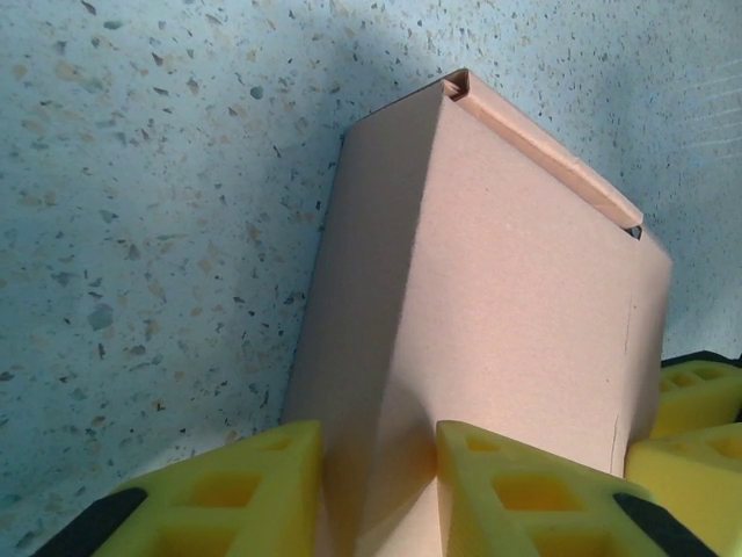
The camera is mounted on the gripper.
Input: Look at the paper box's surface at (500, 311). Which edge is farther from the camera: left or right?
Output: Right.
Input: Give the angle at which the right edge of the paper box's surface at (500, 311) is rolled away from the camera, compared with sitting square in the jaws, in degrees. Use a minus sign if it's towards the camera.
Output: 39
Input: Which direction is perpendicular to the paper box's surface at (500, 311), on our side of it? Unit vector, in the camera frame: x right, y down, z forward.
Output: x=0.61, y=0.01, z=-0.79
